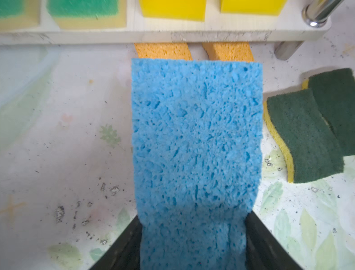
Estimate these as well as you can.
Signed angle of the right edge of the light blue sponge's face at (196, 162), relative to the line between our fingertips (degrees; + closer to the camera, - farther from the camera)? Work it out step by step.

Normal (right, down, forward): [-0.04, -0.05, -1.00]
Line between the fingertips: [0.99, 0.00, -0.11]
Result: -4

